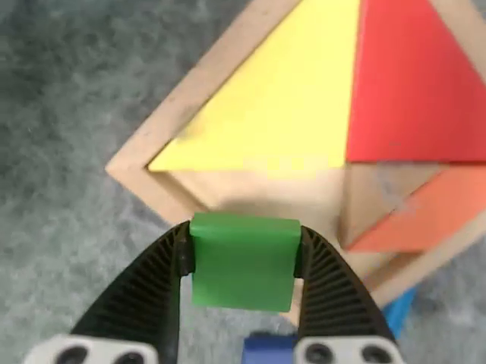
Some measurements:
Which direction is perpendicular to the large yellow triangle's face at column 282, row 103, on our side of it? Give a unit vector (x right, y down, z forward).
[0.00, 0.30, -0.95]
